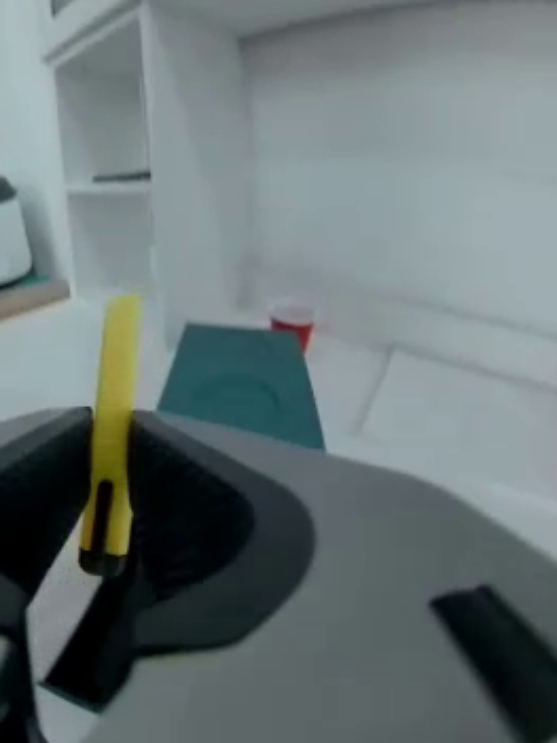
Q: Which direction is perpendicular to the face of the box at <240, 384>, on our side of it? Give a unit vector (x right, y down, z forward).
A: (0.04, -0.77, -0.64)
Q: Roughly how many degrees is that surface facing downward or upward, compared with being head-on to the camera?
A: Upward by 48 degrees
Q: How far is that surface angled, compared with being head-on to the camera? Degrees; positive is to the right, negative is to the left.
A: 0
